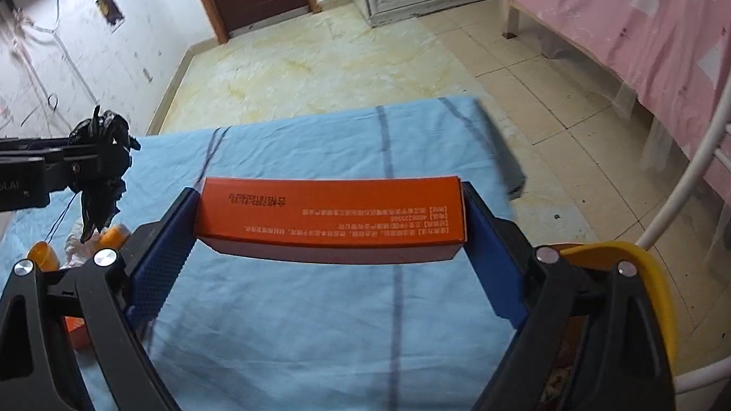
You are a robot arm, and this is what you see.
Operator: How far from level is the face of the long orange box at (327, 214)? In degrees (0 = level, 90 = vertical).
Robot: 16°
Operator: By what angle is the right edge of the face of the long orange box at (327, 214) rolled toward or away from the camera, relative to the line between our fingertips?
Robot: Toward by 9°
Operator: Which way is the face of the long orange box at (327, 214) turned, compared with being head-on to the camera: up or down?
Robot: Up
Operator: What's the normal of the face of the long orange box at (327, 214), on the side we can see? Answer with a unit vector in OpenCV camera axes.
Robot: [-0.04, -0.33, -0.94]
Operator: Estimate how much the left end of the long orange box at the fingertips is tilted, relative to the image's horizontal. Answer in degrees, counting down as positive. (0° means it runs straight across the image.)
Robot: -2
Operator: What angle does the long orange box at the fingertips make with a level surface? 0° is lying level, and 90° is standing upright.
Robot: 9°
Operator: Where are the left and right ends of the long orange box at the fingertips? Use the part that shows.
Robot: (196, 210) and (465, 220)
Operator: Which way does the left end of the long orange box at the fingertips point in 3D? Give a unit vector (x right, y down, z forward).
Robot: [-1.00, -0.02, 0.04]
